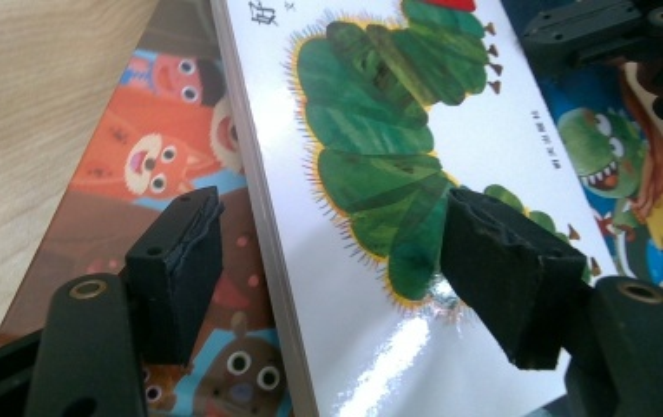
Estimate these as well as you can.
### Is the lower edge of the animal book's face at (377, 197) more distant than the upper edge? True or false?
false

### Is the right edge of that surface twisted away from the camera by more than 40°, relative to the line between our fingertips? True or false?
false

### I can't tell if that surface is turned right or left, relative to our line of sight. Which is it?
right

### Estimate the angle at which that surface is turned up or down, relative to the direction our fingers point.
up by 35°

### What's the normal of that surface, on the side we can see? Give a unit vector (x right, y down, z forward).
(0.45, -0.28, -0.85)

